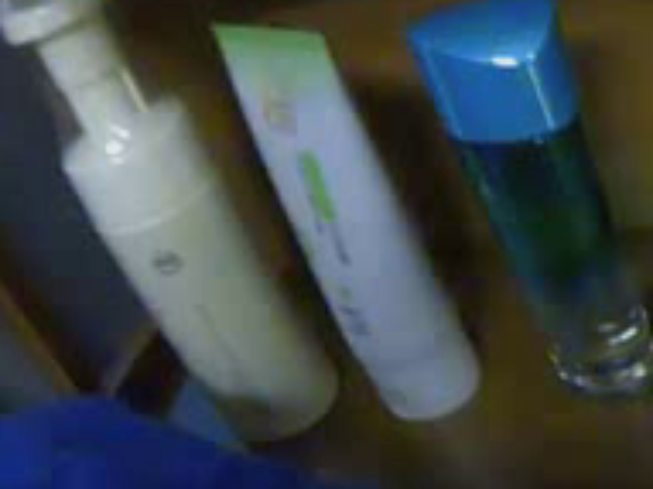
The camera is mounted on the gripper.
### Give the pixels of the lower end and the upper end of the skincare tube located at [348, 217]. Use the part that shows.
[450, 416] and [261, 13]

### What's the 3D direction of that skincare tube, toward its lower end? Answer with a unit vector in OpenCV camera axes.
x=0.38, y=0.84, z=0.40

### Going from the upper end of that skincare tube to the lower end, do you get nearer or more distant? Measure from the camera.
more distant

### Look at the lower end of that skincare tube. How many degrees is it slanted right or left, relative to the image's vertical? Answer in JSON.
{"direction": "right", "degrees": 25}

